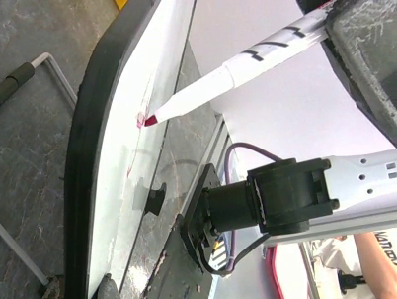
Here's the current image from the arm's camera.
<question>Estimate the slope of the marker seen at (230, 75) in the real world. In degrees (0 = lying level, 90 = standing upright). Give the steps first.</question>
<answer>Ends: left (145, 126); right (337, 11)
Axis, right to left (right, down, forward): (-0.88, 0.47, -0.03)
Up: (0.92, -0.27, -0.28)
Result: 69 degrees</answer>
